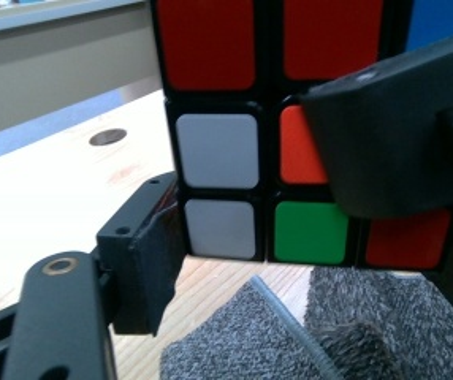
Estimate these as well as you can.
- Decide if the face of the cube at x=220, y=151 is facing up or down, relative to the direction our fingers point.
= down
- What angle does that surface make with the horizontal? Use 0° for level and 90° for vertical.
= 80°
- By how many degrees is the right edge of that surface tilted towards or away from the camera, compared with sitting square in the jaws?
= towards by 5°
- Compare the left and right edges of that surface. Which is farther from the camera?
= left
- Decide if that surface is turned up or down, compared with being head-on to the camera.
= down
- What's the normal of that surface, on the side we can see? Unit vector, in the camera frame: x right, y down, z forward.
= x=-0.19, y=0.44, z=-0.88
